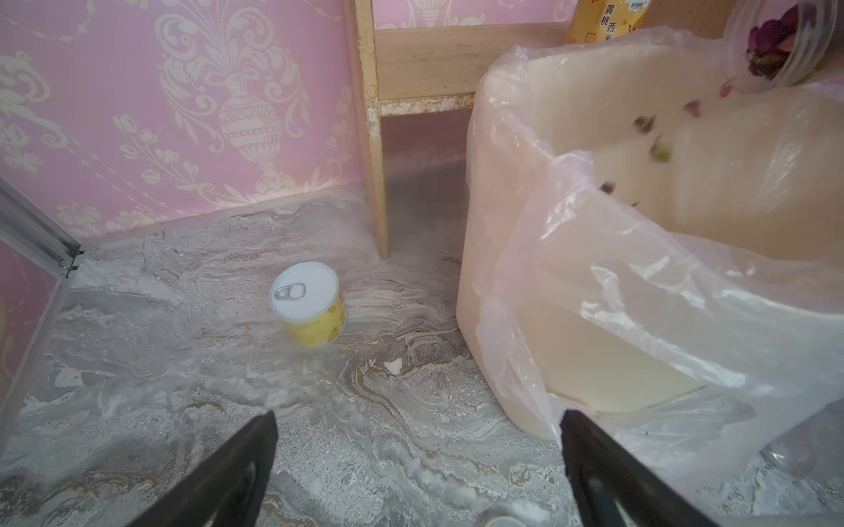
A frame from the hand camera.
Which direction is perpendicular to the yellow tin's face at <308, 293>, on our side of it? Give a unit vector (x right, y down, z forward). (0.02, -0.60, -0.80)
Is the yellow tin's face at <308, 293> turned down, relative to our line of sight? no
